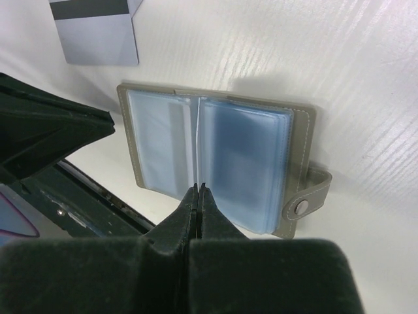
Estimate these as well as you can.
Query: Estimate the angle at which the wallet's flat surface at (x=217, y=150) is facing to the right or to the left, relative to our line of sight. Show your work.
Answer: Normal (right, down, forward): (-0.53, 0.40, -0.74)
Result: Left by 33 degrees.
